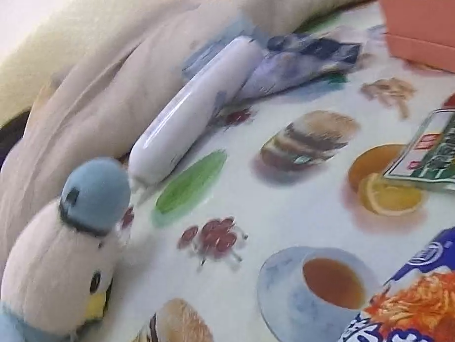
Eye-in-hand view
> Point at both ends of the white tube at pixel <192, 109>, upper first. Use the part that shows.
<256, 43> and <136, 184>
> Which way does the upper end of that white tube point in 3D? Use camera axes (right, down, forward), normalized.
[0.54, -0.78, 0.30]
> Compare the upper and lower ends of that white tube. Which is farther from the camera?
The upper end.
